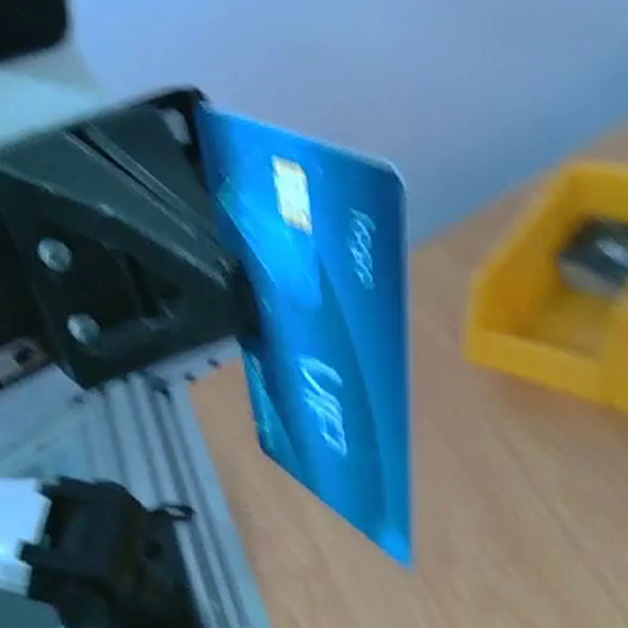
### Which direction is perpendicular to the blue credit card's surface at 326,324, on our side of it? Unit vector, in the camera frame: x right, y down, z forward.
(-0.78, 0.38, -0.49)

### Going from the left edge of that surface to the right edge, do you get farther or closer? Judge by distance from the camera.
Closer.

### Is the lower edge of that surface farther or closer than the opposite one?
Farther.

